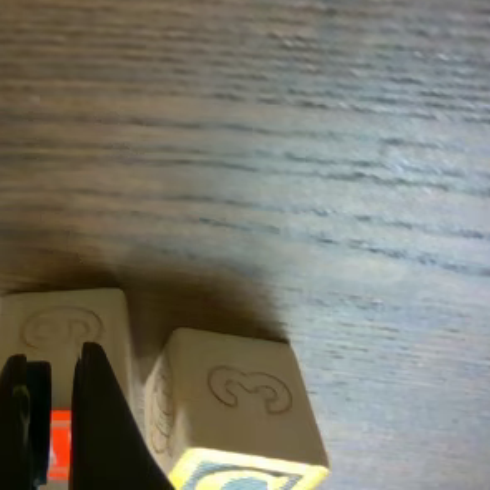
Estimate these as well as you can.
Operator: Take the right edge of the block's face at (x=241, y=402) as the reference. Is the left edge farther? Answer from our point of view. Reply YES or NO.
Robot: NO
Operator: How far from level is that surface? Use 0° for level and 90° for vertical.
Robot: 90 deg
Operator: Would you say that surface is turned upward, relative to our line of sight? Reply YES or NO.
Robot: YES
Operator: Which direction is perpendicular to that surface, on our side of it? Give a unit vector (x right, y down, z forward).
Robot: x=0.34, y=-0.70, z=-0.62
